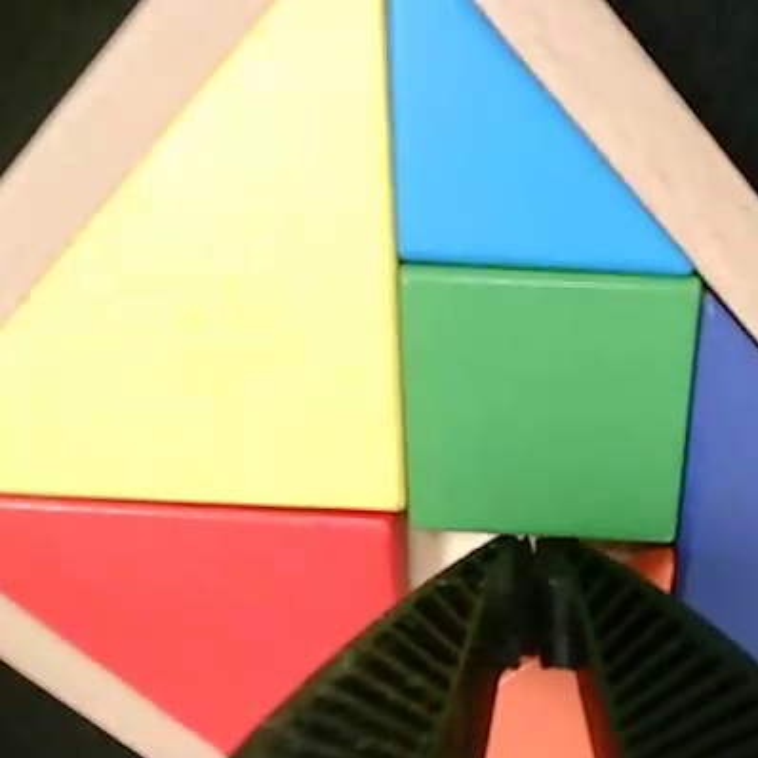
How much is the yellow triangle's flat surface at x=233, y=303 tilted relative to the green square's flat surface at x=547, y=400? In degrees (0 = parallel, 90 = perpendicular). 2°
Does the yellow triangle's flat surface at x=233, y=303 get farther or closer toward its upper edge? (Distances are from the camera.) closer
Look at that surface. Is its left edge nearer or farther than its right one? farther
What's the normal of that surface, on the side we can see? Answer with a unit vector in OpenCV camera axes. (-0.20, 0.33, -0.92)
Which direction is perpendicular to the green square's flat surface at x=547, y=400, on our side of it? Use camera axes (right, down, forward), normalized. (-0.22, 0.34, -0.91)
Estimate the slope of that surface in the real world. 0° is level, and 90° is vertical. 2°
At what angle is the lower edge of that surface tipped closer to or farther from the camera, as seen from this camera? farther by 21°
